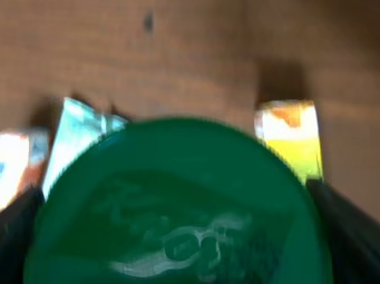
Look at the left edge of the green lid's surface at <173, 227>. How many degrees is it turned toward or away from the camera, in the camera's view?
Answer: 0 deg
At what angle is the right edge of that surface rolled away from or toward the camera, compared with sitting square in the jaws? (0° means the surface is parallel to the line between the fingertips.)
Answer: 0 deg
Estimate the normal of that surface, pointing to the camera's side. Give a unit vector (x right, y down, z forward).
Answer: x=0.05, y=-0.28, z=-0.96
